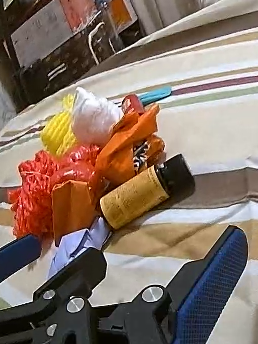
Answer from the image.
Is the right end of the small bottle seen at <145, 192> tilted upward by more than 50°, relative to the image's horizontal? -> No
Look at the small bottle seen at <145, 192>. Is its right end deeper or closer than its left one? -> Closer
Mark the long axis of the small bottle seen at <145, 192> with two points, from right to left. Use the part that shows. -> <188, 167> and <104, 217>
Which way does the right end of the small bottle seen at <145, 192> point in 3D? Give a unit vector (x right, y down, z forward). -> x=0.85, y=-0.46, z=-0.25
